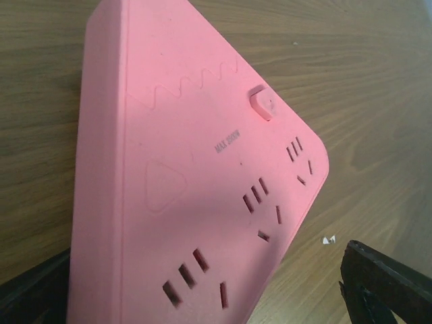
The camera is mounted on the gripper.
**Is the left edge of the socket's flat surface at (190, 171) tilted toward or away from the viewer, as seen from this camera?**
toward the viewer

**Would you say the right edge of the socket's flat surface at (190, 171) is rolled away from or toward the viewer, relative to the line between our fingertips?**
away from the viewer

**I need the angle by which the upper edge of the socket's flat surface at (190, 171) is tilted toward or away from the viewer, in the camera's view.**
12° away from the viewer

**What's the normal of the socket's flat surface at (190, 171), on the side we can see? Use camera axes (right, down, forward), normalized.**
x=0.69, y=-0.19, z=-0.70

